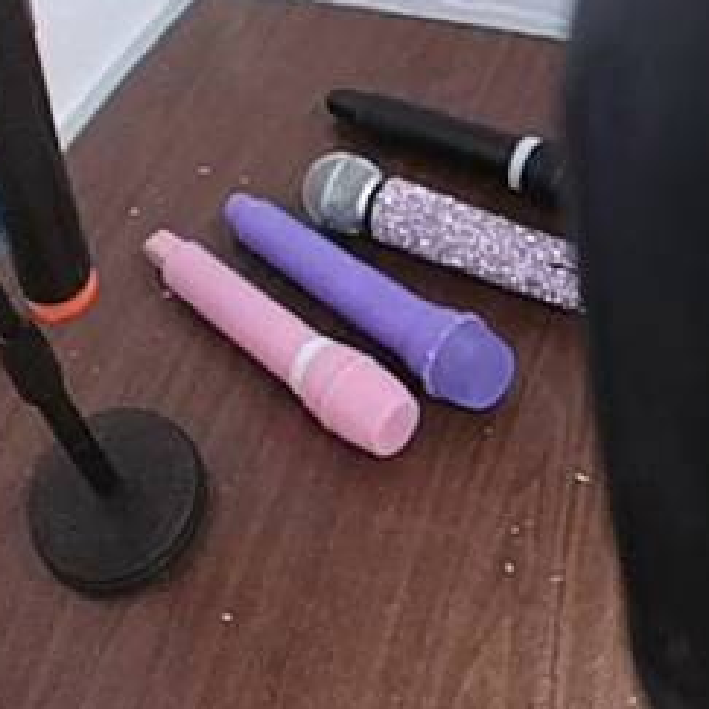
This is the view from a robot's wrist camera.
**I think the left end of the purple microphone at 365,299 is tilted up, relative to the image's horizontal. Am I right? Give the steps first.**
Ends: left 227,204; right 506,390
Result: yes

